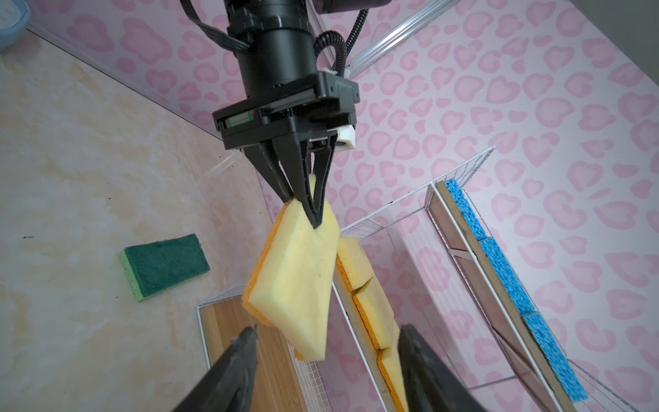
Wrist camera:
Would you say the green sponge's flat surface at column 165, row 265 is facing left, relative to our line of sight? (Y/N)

N

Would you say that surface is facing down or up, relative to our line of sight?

Up.

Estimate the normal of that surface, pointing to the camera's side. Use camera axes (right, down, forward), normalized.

(0.85, -0.46, -0.26)

